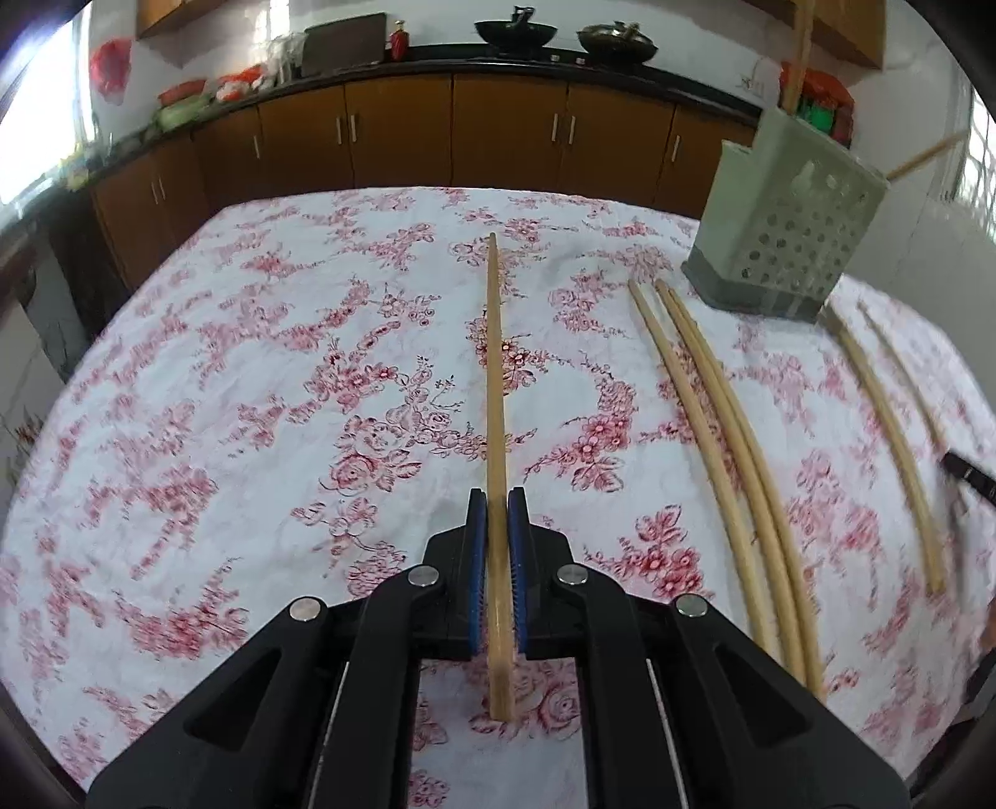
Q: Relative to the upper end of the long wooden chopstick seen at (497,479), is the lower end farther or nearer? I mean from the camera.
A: Nearer.
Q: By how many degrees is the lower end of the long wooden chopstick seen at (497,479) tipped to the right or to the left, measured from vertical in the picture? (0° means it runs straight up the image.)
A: 1° right.
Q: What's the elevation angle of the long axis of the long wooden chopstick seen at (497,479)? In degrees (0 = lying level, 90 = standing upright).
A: 0°.
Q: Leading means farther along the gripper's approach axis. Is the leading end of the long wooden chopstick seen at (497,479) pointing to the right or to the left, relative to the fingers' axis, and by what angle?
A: 1° left.
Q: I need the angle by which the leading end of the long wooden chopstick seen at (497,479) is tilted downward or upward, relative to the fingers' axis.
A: 36° up.
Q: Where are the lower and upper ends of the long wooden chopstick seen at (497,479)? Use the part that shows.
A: (502,721) and (491,233)
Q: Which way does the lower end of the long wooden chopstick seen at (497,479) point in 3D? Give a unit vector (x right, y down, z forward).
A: (0.02, 0.78, -0.63)
